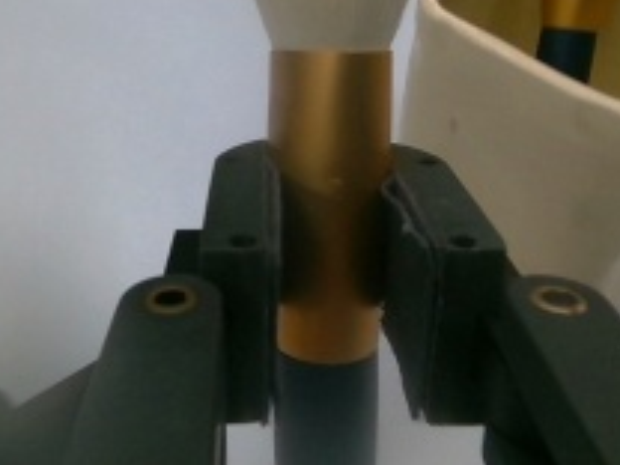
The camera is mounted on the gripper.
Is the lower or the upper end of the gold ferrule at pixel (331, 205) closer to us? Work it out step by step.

Ends: lower (328, 363); upper (334, 51)
Axis, upper to lower (right, down, forward): [-0.02, 0.96, 0.26]
Result: upper

